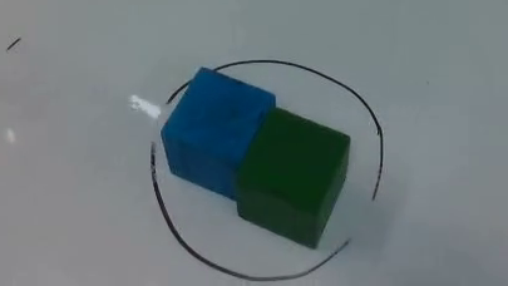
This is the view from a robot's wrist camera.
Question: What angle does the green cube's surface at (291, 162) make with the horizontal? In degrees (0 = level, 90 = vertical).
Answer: 3 degrees

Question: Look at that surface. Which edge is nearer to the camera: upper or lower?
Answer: Lower

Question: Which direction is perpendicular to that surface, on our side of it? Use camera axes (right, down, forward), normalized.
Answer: x=-0.01, y=-0.48, z=-0.88

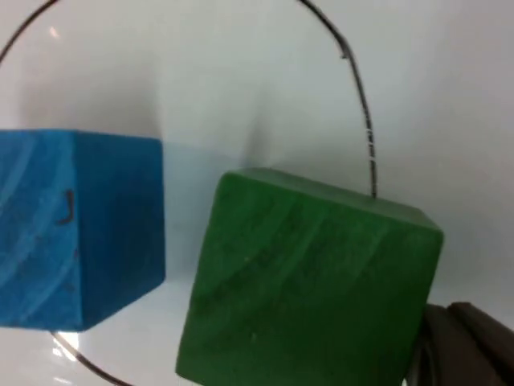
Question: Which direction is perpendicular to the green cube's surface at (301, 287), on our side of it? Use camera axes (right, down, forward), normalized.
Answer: x=-0.17, y=-0.03, z=-0.98

